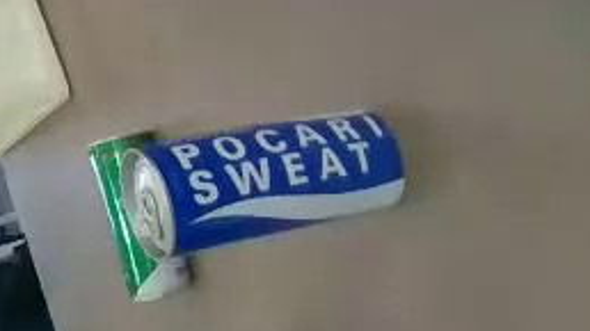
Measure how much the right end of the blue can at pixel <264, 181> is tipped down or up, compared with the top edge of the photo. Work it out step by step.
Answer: Ends: right <400, 153>; left <129, 215>
Result: up by 13 degrees
